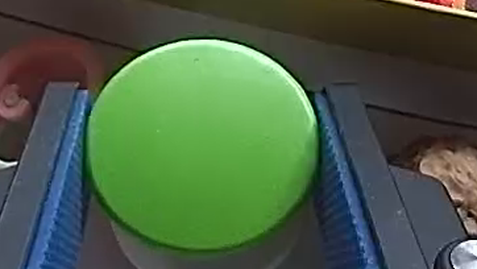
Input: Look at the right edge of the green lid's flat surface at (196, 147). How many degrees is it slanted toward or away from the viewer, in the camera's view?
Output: toward by 6°
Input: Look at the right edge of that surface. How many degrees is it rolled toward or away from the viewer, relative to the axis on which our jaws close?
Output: toward by 6°
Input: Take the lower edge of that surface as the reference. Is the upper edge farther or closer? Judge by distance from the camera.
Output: farther
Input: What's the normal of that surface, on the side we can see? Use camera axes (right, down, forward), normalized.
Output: x=-0.05, y=-0.34, z=-0.94
